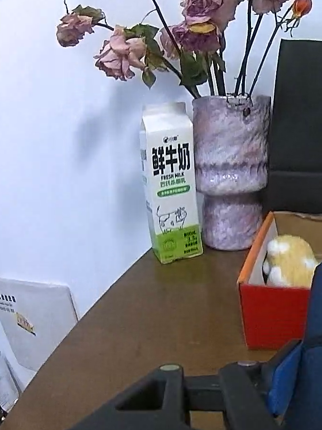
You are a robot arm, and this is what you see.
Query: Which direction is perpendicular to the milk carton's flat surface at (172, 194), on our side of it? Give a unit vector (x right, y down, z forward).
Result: x=0.19, y=0.22, z=-0.96
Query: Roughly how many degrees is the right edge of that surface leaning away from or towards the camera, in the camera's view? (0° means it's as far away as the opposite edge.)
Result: 13° away
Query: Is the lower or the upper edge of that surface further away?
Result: lower
